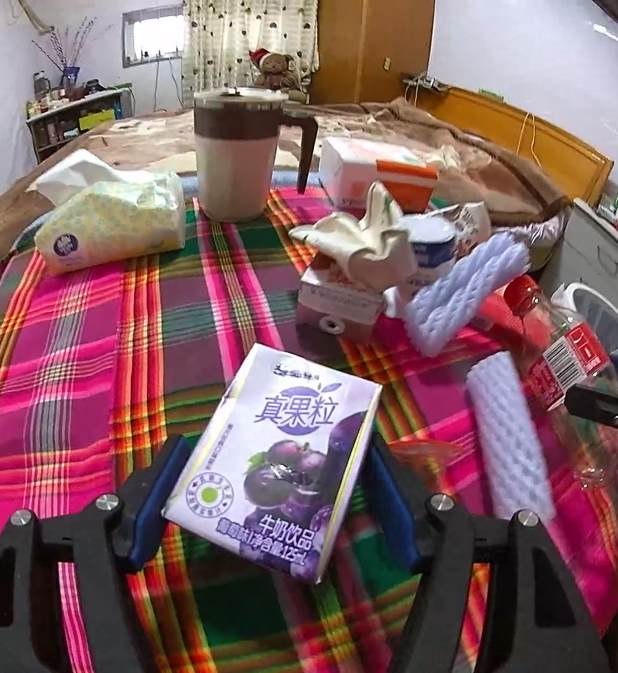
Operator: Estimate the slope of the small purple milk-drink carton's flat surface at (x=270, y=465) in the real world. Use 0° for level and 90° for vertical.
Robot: 4 degrees
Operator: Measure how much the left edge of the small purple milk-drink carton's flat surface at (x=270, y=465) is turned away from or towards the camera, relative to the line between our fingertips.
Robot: 1 degree away from the camera
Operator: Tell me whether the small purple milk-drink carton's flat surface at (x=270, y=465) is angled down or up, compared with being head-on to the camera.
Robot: up
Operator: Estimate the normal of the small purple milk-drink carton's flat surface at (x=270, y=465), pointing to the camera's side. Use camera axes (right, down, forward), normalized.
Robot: x=0.08, y=-0.63, z=-0.77
